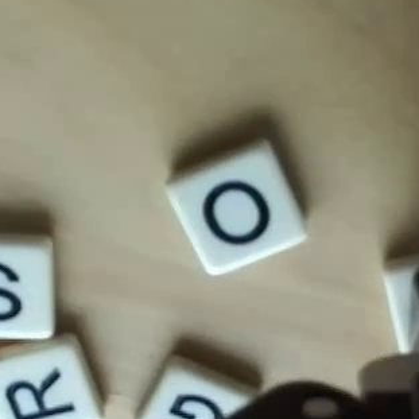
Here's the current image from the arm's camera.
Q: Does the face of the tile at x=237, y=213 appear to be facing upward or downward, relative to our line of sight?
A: down
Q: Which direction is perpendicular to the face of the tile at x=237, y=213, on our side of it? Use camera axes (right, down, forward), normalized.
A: [-0.06, 0.41, -0.91]
